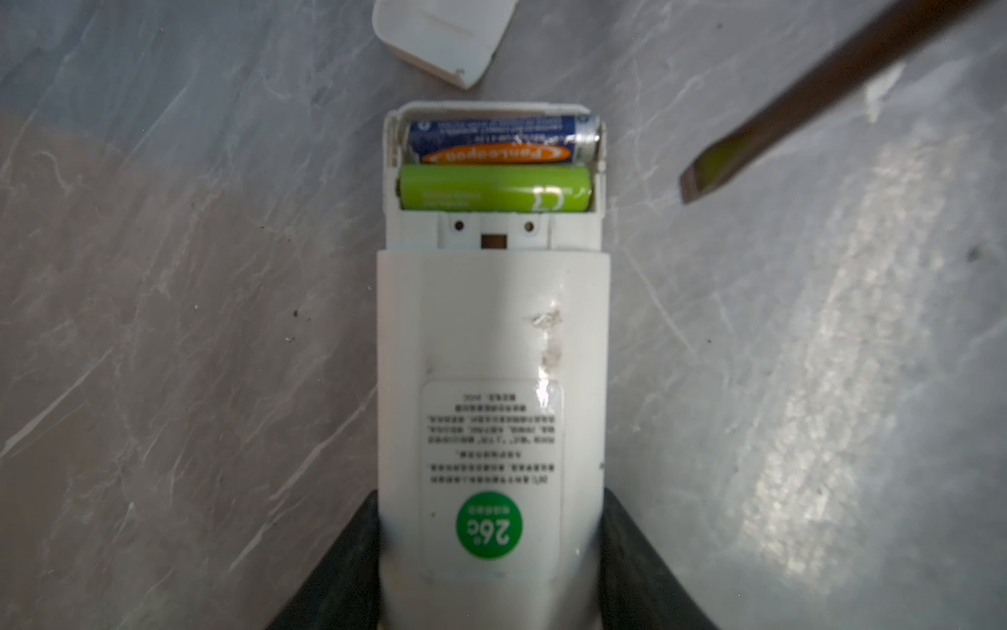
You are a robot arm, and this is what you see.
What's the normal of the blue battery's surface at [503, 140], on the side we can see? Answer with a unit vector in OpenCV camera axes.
(-0.01, -0.08, -1.00)
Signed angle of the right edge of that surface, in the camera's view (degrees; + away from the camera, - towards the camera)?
-1
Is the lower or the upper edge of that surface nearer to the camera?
Lower
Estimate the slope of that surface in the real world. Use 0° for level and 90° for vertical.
18°
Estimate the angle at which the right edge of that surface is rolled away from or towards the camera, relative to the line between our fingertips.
Towards by 3°
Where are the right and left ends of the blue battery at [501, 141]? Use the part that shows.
[599, 141] and [405, 142]
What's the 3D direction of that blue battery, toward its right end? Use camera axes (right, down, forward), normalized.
(1.00, 0.01, -0.01)
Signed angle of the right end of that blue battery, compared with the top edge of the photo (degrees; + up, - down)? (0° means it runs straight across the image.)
0
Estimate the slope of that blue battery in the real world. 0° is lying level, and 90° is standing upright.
17°
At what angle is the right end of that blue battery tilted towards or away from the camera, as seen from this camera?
Towards by 1°
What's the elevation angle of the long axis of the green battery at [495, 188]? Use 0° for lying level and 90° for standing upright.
16°
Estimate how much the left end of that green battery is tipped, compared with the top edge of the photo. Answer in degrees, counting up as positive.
1
